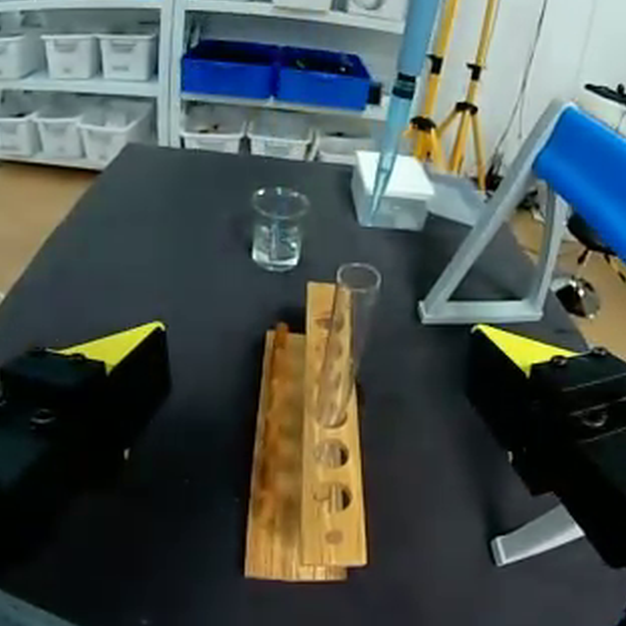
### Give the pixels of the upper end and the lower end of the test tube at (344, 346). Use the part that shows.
(361, 263) and (326, 428)

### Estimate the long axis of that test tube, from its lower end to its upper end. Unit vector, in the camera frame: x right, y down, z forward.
[0.09, -0.71, -0.70]

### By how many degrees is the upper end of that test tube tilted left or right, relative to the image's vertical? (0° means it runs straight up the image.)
12° right

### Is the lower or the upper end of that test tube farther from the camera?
the lower end

